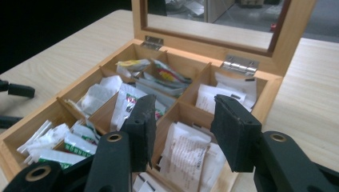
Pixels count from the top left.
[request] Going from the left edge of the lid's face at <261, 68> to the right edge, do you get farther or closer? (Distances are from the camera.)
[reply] Closer.
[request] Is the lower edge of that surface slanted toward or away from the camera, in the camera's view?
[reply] Away.
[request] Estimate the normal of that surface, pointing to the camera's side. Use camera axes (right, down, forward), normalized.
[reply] (-0.60, 0.39, -0.70)
